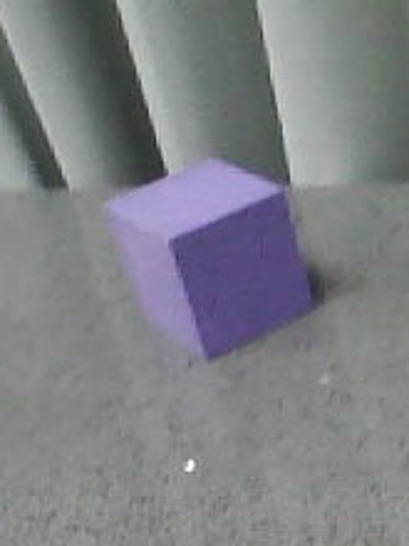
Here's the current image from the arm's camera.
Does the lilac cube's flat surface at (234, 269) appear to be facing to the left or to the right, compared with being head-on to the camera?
Right
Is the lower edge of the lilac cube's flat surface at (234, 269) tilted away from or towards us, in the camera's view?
Away
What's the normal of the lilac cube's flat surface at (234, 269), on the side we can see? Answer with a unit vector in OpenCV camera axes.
[0.49, 0.25, -0.83]
